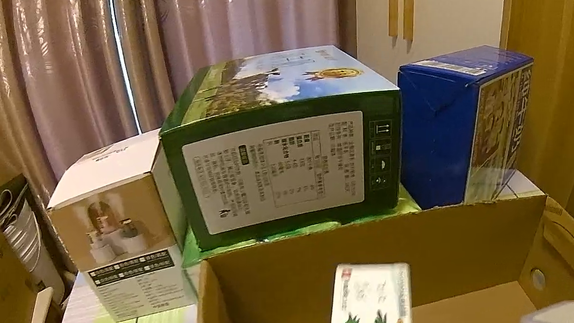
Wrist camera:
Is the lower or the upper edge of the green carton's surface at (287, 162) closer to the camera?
the upper edge
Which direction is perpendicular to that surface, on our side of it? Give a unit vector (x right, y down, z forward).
[0.11, 0.41, -0.91]
